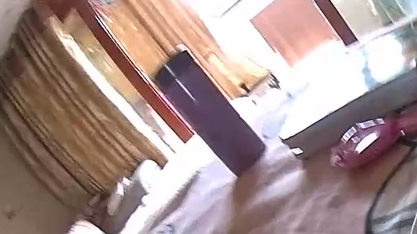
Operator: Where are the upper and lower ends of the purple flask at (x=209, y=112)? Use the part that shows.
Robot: (x=167, y=59) and (x=253, y=164)
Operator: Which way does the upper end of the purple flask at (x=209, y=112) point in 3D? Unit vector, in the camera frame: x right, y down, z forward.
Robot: [-0.67, -0.74, -0.01]
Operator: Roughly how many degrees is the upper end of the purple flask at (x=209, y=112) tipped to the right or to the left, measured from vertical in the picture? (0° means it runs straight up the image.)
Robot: 39 degrees to the left
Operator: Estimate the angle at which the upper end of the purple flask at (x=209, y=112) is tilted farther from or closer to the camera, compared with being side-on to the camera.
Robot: 0 degrees
